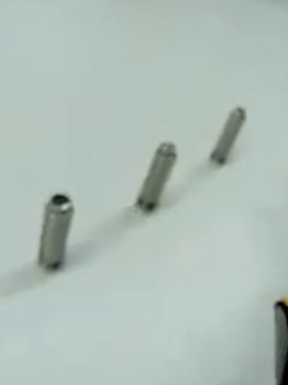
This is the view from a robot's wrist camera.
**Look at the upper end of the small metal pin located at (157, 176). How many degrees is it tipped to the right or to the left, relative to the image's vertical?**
22° to the right.

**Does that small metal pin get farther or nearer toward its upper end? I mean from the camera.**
Nearer.

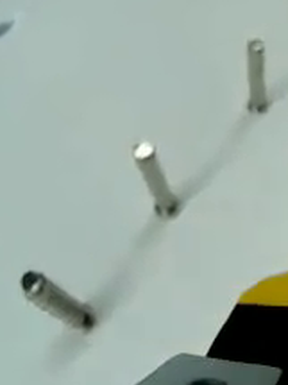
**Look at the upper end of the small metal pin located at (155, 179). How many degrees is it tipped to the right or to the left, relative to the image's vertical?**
25° to the left.

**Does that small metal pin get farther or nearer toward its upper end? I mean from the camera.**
Nearer.

